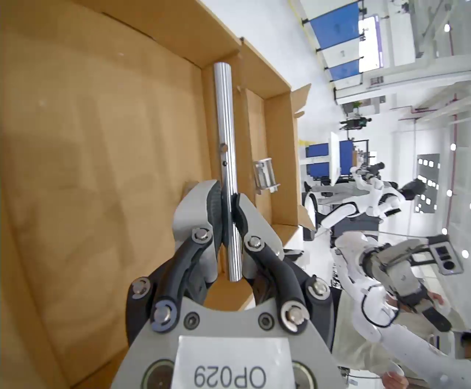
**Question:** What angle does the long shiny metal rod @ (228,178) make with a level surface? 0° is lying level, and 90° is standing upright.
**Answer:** 2°

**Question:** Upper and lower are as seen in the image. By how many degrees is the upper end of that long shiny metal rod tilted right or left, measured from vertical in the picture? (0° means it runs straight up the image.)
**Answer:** left by 3°

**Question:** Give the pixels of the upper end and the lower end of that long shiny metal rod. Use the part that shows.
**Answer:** (223,61) and (233,282)

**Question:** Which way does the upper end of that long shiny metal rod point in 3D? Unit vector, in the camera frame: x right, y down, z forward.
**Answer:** x=-0.04, y=-0.99, z=-0.13

